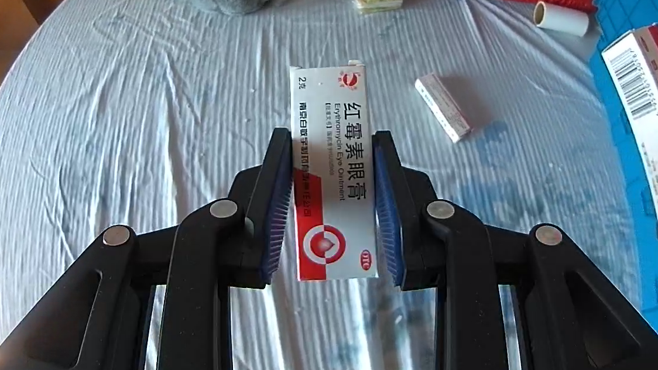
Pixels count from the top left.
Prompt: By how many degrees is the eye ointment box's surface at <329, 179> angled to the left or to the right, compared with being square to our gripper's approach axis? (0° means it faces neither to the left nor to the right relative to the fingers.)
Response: to the left by 3 deg

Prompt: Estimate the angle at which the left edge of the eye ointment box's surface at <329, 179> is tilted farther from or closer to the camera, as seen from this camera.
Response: farther from the camera by 2 deg

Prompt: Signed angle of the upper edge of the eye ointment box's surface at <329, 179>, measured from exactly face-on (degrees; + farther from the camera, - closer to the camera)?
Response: -2

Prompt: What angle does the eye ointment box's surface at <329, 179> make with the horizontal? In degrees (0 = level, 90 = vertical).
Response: 19 deg

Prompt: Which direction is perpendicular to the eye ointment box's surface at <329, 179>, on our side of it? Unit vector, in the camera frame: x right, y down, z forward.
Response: (-0.03, 0.04, -1.00)

